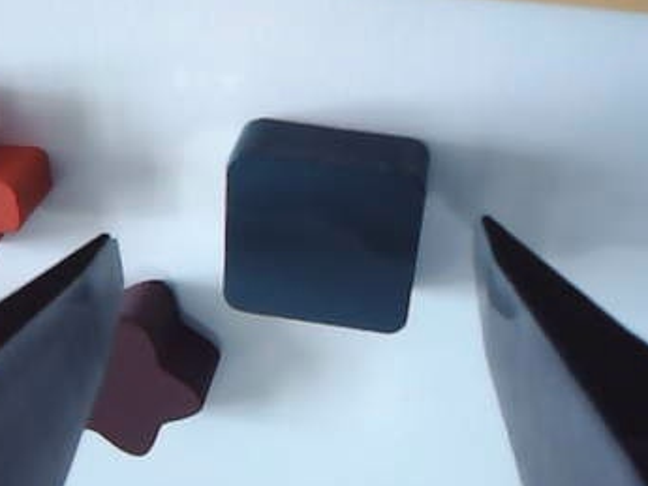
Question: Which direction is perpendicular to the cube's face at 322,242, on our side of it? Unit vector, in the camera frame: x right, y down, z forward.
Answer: x=-0.11, y=0.56, z=-0.82

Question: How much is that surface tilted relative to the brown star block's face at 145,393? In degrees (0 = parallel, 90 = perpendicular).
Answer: 1°

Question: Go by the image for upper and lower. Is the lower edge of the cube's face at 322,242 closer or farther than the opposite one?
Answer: farther

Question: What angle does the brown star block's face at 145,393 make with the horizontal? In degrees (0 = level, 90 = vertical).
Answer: 3°

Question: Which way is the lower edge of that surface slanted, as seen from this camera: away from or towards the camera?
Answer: away

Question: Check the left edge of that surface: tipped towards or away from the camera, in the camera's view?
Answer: away

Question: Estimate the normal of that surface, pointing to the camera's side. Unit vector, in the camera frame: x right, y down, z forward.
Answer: x=-0.10, y=0.57, z=-0.81

